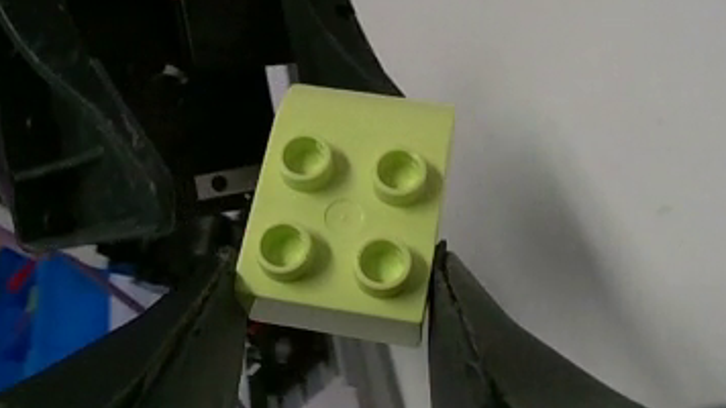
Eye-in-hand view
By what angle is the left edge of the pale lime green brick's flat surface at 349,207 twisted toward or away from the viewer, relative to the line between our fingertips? 1° toward
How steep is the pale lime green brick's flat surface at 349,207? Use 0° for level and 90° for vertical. 51°
